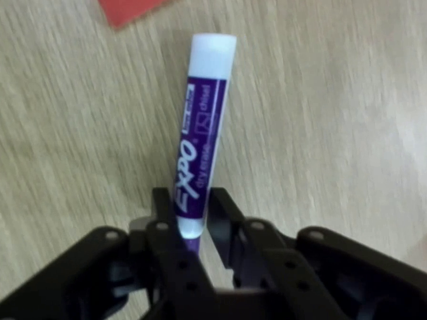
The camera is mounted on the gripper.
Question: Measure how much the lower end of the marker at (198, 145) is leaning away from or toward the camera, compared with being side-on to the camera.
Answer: Away by 16°.

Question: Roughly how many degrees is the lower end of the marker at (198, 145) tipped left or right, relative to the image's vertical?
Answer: Left by 8°.

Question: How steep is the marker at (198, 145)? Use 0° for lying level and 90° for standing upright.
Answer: 3°.

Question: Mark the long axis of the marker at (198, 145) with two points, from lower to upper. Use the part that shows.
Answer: (184, 250) and (213, 33)

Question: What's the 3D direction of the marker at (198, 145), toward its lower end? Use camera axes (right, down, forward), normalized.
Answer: (-0.13, 0.95, 0.29)

